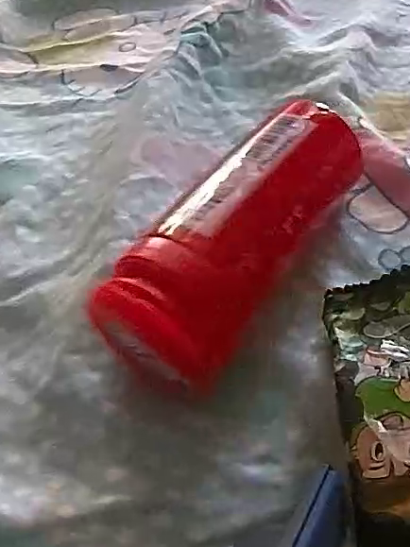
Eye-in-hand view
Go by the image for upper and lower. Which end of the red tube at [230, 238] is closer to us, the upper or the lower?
lower

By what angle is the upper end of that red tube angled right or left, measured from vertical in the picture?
38 degrees right

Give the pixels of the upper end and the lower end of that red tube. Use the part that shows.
[336, 113] and [134, 370]

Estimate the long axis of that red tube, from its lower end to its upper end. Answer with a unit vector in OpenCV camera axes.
[0.50, -0.65, 0.57]

